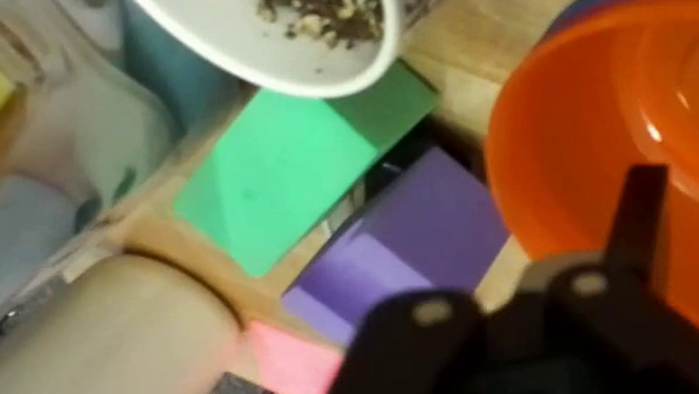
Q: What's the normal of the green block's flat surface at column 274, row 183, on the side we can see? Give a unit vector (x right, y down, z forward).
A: [-0.59, 0.42, -0.69]
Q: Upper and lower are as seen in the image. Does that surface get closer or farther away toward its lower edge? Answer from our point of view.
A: farther away
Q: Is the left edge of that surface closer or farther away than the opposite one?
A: farther away
